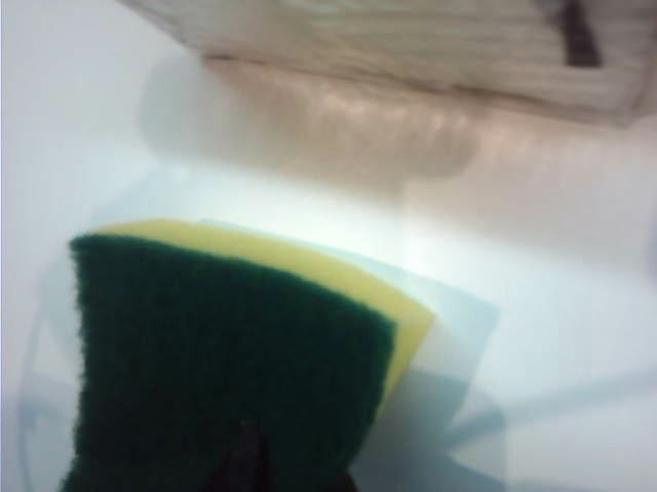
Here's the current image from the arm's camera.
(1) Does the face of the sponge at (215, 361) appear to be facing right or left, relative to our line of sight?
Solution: left
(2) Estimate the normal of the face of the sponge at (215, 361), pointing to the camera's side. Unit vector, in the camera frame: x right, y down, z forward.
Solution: (-0.46, 0.02, -0.89)
